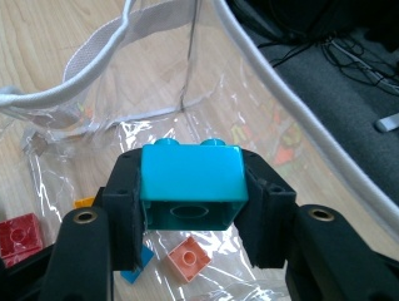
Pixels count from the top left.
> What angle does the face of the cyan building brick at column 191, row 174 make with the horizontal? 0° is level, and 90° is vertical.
12°.
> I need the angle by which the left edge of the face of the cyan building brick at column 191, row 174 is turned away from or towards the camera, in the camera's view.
Towards by 4°.
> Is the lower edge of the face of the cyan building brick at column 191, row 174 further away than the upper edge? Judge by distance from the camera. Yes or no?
No.
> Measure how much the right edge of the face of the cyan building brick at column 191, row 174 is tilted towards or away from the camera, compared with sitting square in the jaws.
Towards by 2°.
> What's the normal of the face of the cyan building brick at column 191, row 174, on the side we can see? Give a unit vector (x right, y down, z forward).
x=0.09, y=-0.50, z=-0.86
